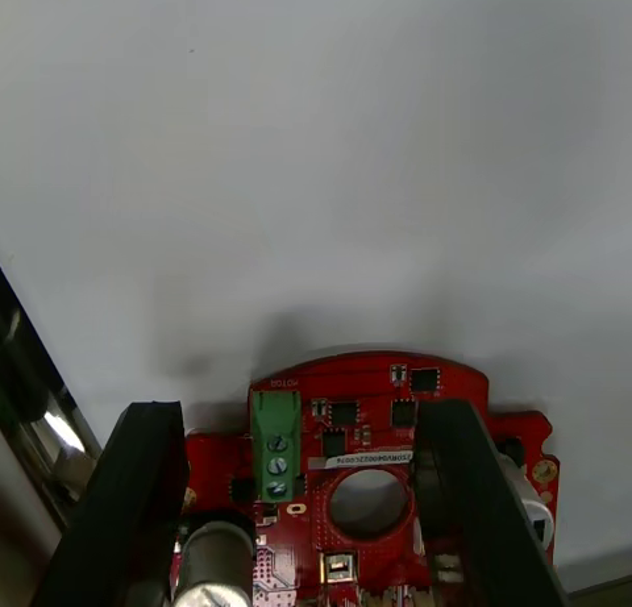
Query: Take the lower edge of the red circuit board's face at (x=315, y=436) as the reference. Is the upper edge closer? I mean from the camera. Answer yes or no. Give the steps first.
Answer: Normal (right, down, forward): (0.10, 0.37, -0.93)
Result: Yes
